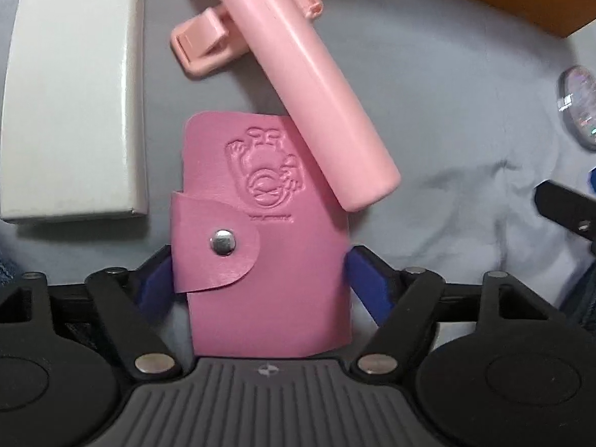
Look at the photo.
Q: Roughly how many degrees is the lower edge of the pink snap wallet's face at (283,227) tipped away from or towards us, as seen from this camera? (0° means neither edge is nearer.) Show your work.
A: Normal (right, down, forward): x=0.27, y=-0.06, z=-0.96
Result: 3 deg towards
